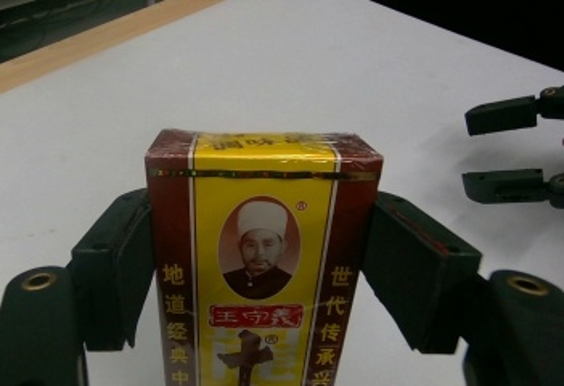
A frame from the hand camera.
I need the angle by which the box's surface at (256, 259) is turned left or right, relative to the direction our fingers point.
0°

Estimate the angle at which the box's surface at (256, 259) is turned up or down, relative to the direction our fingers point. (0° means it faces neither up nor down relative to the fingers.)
4° down

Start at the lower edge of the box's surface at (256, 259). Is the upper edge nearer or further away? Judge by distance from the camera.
nearer

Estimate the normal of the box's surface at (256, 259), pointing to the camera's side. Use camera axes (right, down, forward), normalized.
x=0.15, y=0.37, z=-0.92

